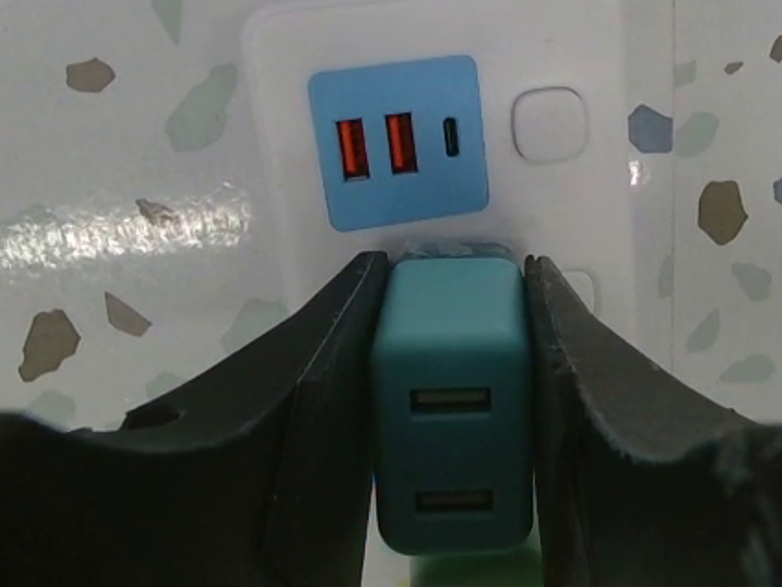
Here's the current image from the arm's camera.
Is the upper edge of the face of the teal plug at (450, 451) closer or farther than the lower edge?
closer
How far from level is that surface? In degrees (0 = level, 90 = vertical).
7 deg
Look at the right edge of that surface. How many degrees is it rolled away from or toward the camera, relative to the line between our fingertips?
4 deg away
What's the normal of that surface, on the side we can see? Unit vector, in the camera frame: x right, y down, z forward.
(-0.05, 0.36, -0.93)
